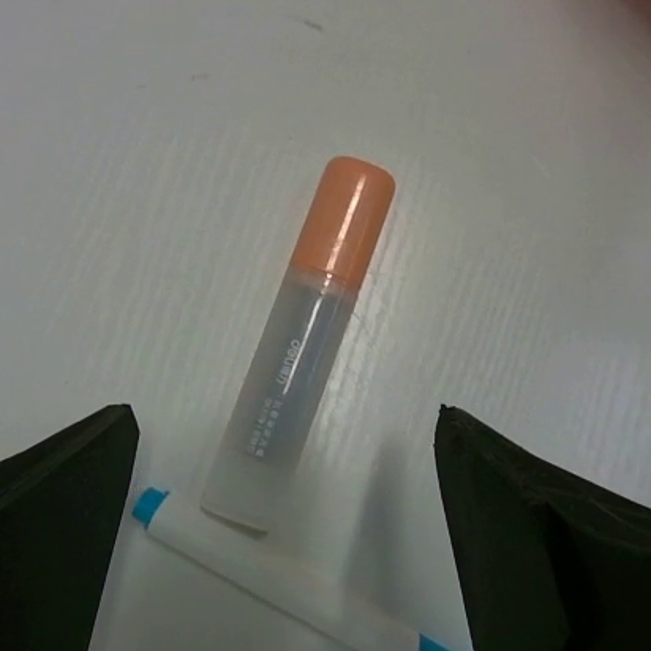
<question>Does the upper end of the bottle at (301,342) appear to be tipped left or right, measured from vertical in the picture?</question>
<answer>Right</answer>
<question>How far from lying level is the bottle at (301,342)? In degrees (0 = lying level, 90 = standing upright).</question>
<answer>11°</answer>
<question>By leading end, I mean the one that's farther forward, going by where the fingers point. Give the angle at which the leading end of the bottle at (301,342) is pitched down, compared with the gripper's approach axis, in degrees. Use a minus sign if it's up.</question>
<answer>-40</answer>
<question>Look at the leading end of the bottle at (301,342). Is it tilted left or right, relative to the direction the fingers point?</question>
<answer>Right</answer>
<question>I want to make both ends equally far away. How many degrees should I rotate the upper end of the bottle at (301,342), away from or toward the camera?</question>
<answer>Turn it toward the camera by 1°</answer>
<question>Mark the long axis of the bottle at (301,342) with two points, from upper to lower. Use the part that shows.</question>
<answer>(370,164) and (232,521)</answer>
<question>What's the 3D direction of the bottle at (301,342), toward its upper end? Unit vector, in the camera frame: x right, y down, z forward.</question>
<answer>[0.36, -0.93, 0.05]</answer>
